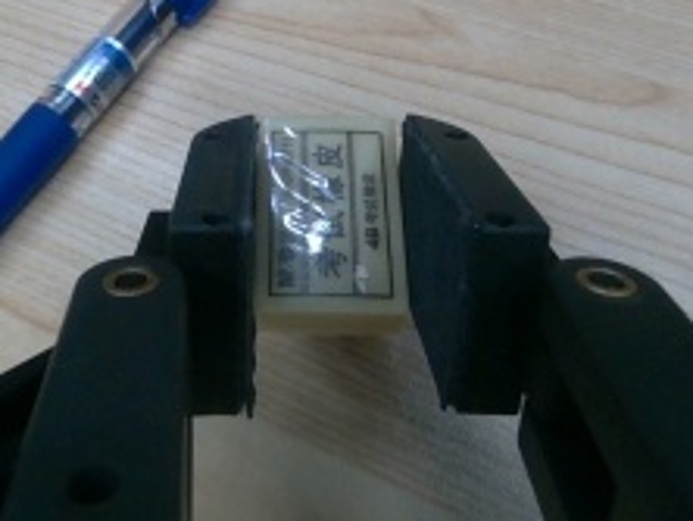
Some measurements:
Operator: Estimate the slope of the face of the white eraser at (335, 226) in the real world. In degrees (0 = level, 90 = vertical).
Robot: 3 degrees
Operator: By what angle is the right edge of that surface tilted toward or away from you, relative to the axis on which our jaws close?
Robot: 0 degrees
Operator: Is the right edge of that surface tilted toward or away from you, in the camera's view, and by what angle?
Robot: away from me by 6 degrees
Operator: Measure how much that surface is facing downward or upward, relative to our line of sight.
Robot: upward by 26 degrees
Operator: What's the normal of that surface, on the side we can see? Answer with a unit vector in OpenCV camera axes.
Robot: (0.11, -0.38, -0.92)
